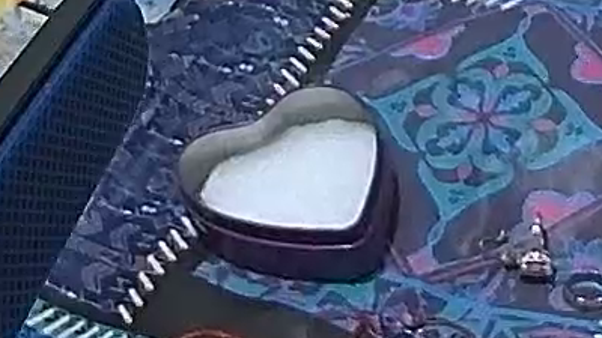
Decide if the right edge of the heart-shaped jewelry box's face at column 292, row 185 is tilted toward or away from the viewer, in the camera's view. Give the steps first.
Normal (right, down, forward): x=-0.24, y=-0.69, z=-0.68
Result: Toward.
